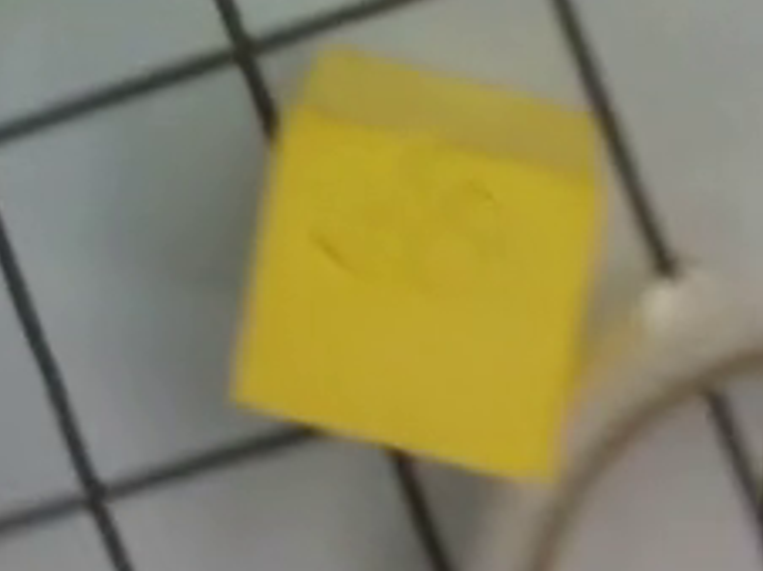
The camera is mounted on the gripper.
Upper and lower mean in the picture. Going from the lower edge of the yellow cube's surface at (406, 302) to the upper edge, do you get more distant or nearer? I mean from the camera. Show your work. Normal (right, down, forward): (-0.10, 0.25, -0.96)
Result: nearer
